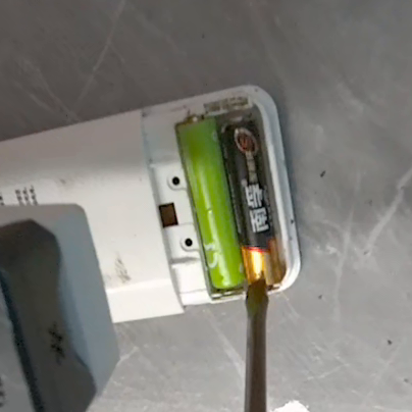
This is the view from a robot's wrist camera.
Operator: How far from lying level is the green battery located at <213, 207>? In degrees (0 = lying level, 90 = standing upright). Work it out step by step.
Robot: Ends: lower <230, 291>; upper <194, 119>
Axis, upper to lower (right, down, forward): [0.22, 0.97, 0.11]
Up: [-0.26, 0.06, -0.96]
Result: 6°
